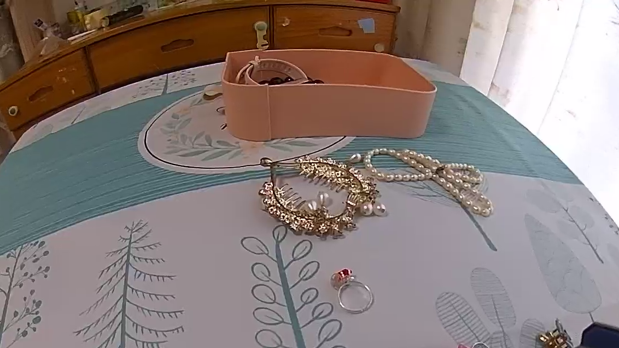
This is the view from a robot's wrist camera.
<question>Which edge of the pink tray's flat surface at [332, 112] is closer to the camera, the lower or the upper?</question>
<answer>The upper edge.</answer>
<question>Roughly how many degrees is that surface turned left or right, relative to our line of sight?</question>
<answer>Right by 13 degrees.</answer>
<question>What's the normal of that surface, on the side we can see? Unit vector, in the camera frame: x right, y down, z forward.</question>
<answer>[0.15, 0.58, -0.80]</answer>
